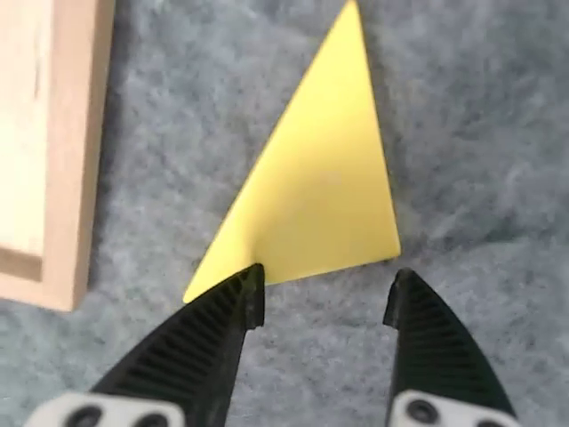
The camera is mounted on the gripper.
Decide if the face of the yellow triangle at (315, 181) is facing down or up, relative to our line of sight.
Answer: Down
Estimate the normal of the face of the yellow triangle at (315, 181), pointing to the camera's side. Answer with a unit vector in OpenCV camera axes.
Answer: [-0.12, 0.43, -0.90]
